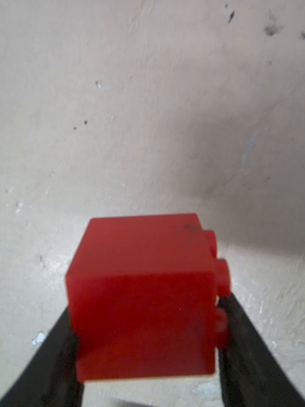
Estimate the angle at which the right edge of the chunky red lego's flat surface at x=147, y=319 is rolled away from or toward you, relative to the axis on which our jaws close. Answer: 2 degrees toward
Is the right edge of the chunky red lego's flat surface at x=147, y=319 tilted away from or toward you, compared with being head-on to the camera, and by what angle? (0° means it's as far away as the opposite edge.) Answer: 3 degrees toward
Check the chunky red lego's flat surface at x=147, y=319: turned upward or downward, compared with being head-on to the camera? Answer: down
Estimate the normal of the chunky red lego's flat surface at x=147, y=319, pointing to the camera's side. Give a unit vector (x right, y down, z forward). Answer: [-0.03, 0.31, -0.95]
